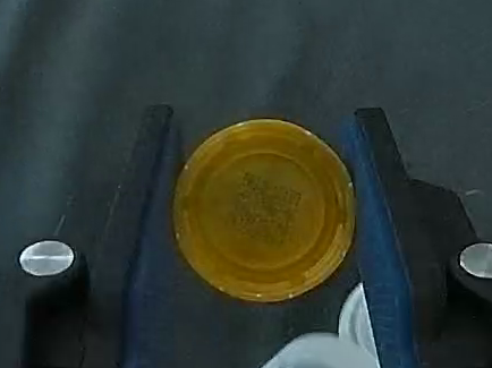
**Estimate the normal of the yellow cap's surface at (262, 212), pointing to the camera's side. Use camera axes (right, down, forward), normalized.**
x=-0.08, y=0.00, z=-1.00

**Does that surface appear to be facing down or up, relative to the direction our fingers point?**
up

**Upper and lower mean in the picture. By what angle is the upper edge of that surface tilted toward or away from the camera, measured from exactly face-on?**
toward by 3 degrees

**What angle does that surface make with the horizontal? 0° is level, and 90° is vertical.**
6 degrees

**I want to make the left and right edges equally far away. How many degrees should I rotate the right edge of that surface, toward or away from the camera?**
turn it away from the camera by 3 degrees

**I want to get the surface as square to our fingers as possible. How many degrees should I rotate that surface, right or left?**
turn it right by 5 degrees

